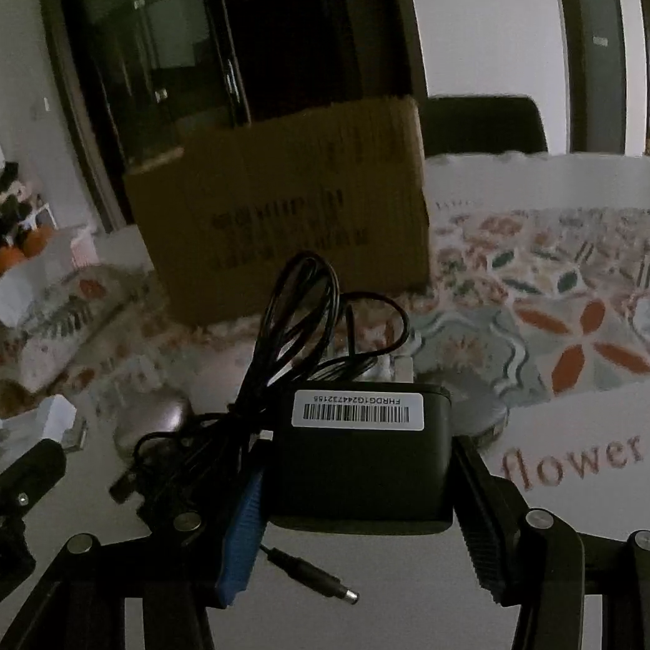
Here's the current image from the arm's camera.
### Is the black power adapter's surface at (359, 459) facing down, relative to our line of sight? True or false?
False.

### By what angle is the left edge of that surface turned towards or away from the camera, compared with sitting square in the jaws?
3° away from the camera.

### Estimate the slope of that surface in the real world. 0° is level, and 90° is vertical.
24°.

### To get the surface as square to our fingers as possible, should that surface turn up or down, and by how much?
Turn it 41° down.

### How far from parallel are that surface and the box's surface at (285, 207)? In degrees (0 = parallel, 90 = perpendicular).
68°.

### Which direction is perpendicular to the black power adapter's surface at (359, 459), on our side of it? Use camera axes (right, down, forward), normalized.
x=-0.14, y=-0.49, z=-0.86

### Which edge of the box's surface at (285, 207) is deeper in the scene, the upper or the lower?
The lower edge.

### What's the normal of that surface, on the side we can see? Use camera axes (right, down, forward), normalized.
x=-0.04, y=0.63, z=-0.78

